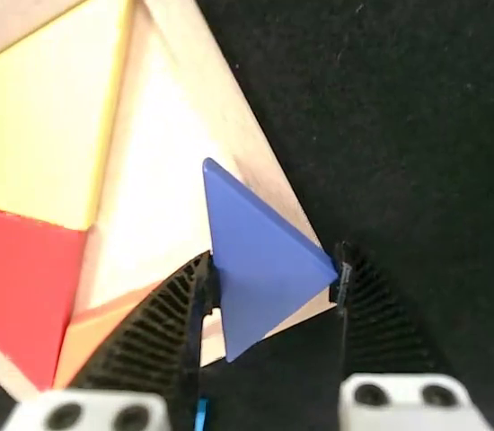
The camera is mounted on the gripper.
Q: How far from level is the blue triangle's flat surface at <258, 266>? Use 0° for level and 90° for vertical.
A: 15°
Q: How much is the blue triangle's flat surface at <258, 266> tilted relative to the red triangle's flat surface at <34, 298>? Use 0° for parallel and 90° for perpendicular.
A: 14°
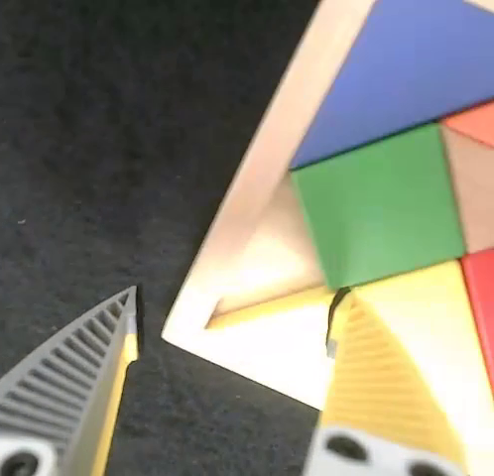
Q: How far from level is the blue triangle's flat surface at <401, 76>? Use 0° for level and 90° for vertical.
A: 1°
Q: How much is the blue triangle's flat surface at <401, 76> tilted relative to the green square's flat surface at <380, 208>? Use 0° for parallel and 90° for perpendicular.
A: 1°
